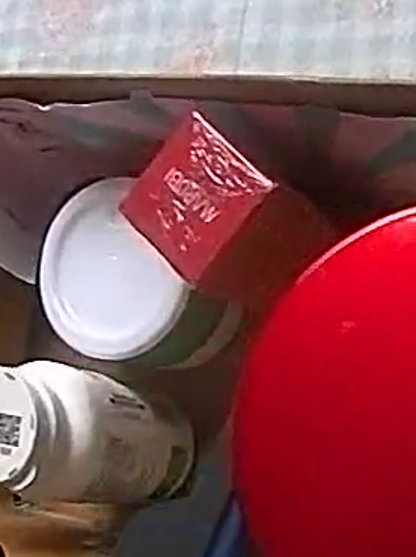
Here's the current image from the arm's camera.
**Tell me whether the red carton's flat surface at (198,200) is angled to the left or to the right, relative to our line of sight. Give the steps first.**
Normal (right, down, forward): x=-0.48, y=-0.19, z=-0.86
Result: Left.

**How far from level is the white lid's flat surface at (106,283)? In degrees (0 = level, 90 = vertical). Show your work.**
Normal (right, down, forward): x=-0.45, y=-0.18, z=-0.87
Up: x=-0.49, y=-0.18, z=-0.85
Result: 2 degrees.

